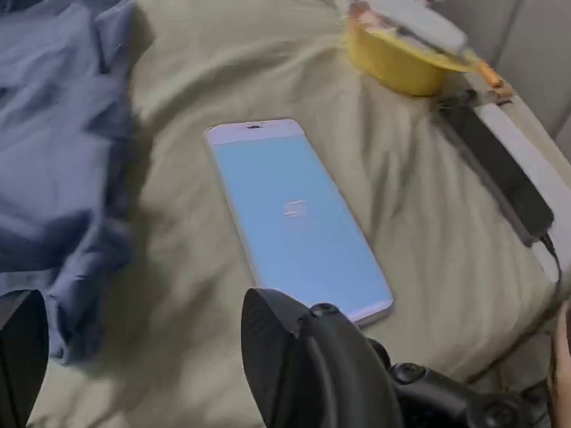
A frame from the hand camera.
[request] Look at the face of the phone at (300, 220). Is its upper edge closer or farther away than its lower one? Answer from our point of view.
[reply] Farther away
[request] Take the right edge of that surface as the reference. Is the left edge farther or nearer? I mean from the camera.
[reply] Nearer
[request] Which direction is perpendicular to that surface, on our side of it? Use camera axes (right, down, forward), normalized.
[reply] (0.30, -0.58, -0.76)
